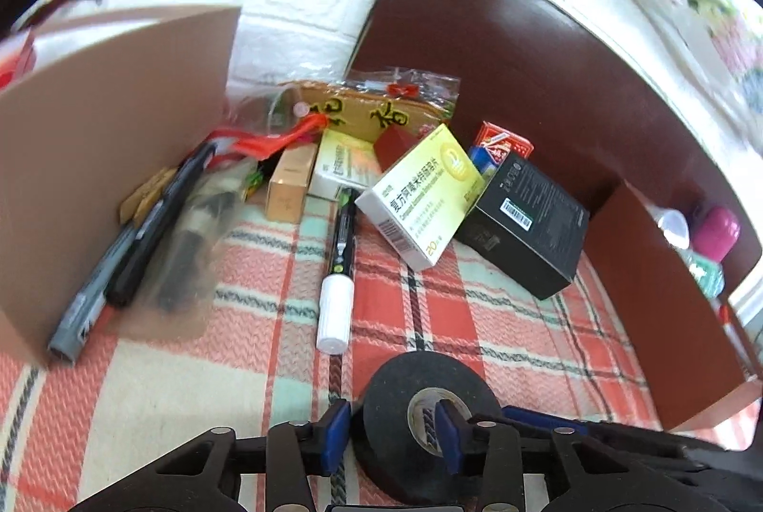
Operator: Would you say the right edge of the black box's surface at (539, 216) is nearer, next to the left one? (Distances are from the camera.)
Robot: No.
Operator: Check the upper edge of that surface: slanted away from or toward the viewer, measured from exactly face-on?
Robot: Away.
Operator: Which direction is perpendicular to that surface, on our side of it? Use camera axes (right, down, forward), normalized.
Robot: x=0.26, y=-0.45, z=-0.85
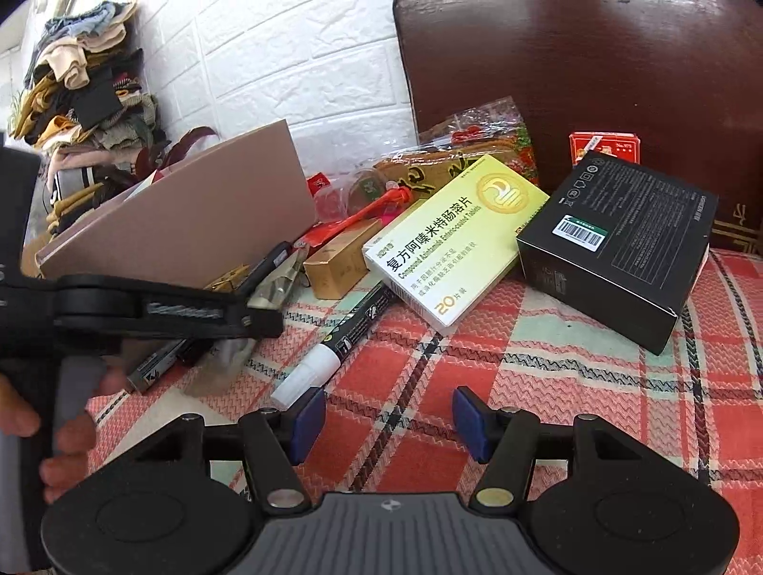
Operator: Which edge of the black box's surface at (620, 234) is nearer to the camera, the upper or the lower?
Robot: Lower.
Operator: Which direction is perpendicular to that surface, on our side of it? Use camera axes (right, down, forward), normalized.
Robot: x=-0.42, y=-0.55, z=-0.72
